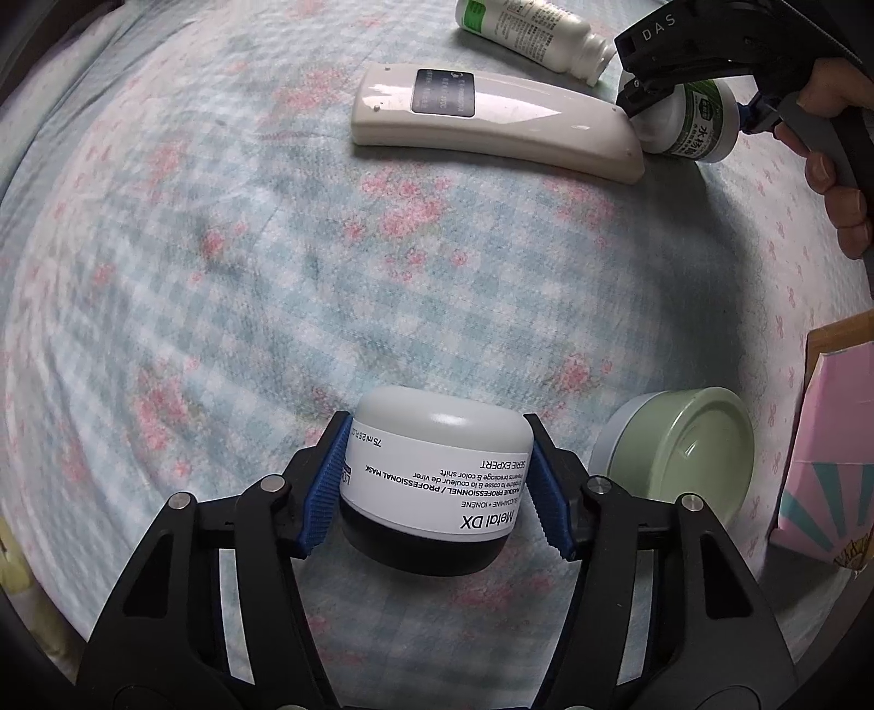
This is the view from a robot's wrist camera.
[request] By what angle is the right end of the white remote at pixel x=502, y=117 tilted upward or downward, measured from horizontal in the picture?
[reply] Down by 10°
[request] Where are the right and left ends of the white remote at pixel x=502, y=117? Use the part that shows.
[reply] x=647, y=157 and x=352, y=106
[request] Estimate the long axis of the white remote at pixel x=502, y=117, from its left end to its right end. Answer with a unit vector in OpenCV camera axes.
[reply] [1.00, 0.06, 0.07]
